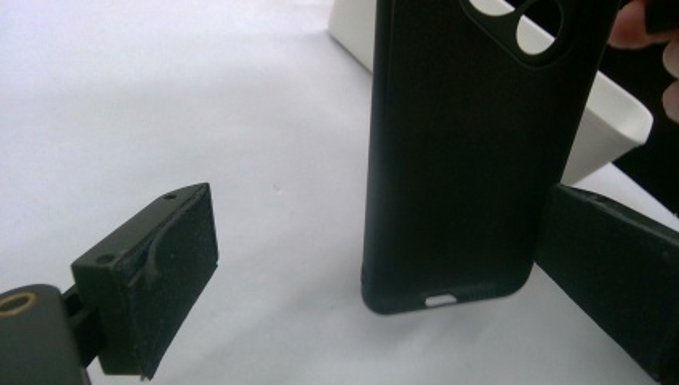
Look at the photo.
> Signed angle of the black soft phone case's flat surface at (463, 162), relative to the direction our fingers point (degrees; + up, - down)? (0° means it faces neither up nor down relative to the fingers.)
-8
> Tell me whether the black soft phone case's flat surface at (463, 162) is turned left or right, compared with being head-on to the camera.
right
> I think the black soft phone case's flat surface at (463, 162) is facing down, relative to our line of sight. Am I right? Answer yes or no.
yes
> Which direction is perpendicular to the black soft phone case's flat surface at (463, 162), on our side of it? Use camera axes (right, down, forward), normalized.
(0.12, 0.42, -0.90)
